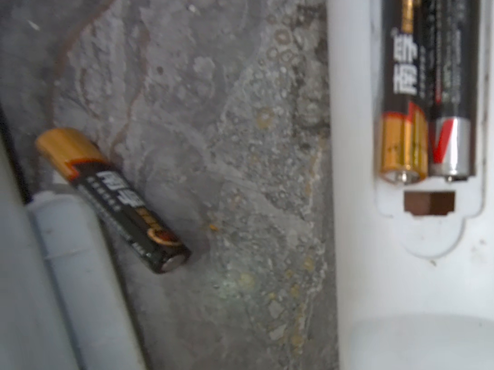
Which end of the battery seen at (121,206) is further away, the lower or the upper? upper
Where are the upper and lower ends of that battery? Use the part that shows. (52,129) and (176,268)
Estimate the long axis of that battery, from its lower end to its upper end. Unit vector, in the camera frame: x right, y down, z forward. [-0.57, -0.72, 0.39]
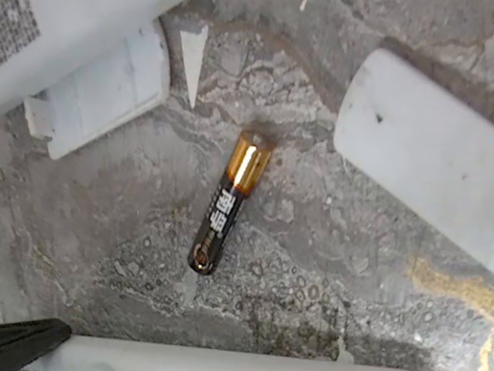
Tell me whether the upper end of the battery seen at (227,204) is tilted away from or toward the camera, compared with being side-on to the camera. toward
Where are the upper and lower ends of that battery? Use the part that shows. (261,133) and (194,271)
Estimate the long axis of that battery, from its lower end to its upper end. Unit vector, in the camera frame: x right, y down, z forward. [0.45, -0.80, -0.40]
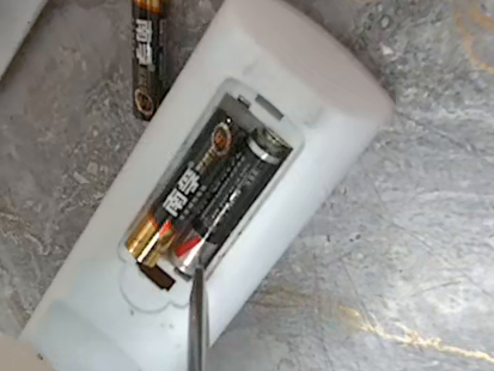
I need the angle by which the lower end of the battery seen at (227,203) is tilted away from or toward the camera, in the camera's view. 23 degrees away
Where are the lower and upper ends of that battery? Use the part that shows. (178,270) and (276,136)
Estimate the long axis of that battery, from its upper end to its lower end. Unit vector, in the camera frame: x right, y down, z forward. [-0.57, 0.74, 0.36]
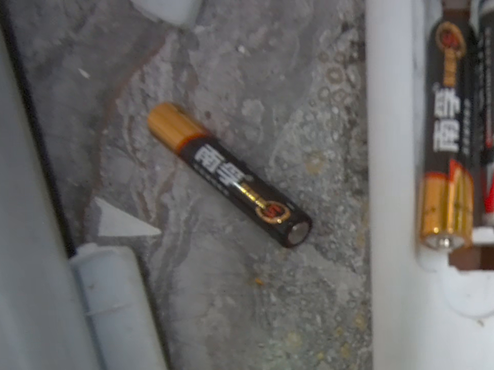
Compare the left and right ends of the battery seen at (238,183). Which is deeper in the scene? left
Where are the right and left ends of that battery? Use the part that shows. (303,240) and (152,110)
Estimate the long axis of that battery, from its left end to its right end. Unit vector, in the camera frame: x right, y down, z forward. [0.61, 0.55, -0.57]
